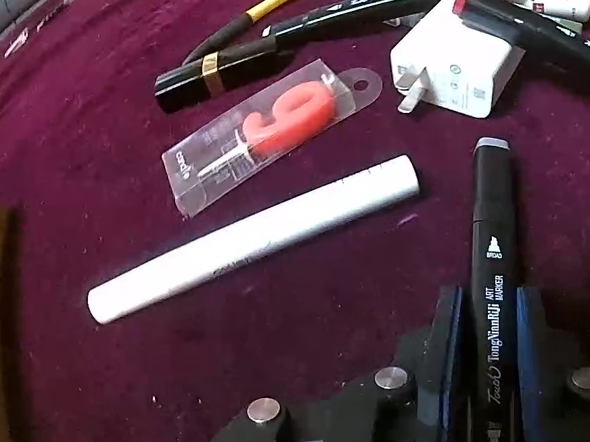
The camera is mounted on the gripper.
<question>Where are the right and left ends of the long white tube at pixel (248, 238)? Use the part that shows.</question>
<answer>(415, 171) and (89, 310)</answer>
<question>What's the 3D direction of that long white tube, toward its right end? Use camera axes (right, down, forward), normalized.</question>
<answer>(0.91, -0.37, -0.18)</answer>
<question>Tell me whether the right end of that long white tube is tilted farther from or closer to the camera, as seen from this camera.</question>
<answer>closer</answer>
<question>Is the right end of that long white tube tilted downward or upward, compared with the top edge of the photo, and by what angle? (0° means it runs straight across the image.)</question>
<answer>up by 23°</answer>
